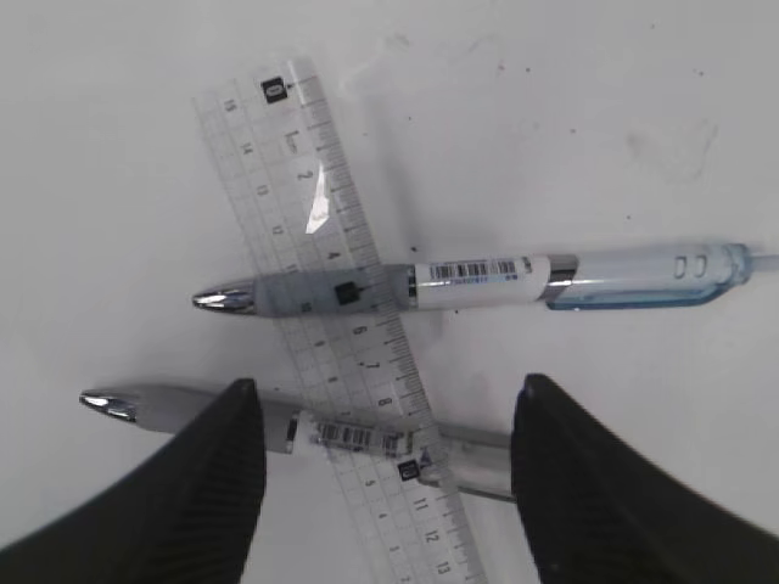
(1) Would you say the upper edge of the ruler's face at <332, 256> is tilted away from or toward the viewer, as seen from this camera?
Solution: Toward
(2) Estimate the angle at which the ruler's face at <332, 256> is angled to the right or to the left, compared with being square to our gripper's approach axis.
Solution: Left by 2 degrees
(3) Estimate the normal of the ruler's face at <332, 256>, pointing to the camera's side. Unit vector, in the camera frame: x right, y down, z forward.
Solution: (-0.02, 0.27, -0.96)
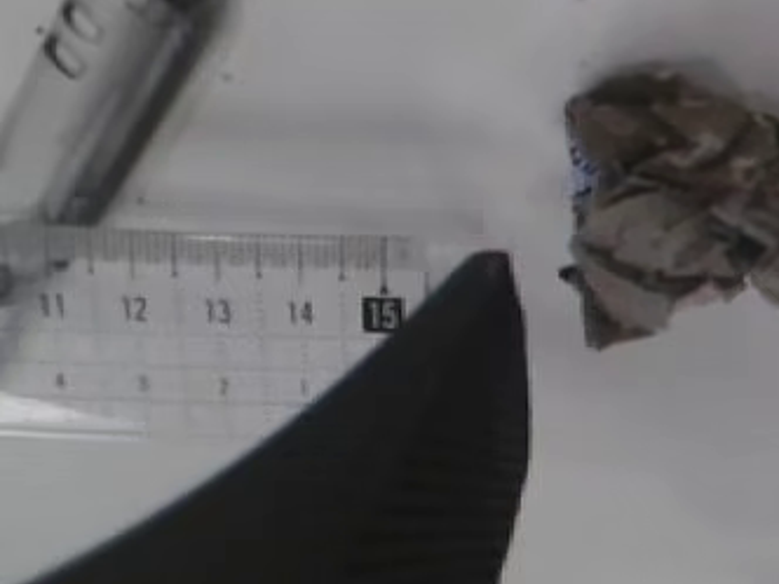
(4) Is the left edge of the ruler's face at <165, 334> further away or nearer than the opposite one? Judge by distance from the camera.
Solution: Further away
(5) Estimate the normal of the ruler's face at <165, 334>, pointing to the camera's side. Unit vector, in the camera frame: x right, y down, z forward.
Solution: (-0.25, 0.53, -0.81)
